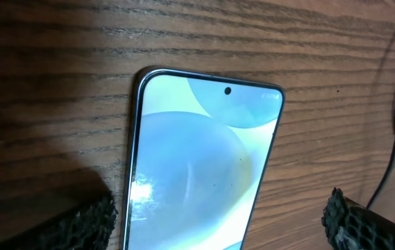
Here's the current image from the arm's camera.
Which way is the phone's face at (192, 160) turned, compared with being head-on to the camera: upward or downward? Downward.
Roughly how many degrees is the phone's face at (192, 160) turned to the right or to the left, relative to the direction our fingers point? To the right by 30°.
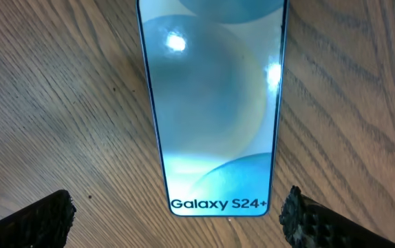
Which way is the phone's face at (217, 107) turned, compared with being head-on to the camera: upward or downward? Downward.
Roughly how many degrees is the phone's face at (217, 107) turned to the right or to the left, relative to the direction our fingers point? To the left by 6°.
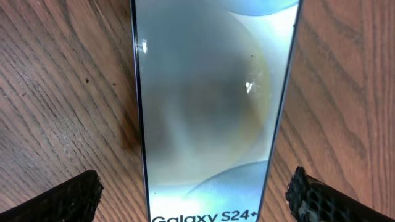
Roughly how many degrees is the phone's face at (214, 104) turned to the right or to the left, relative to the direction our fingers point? To the right by 7°.
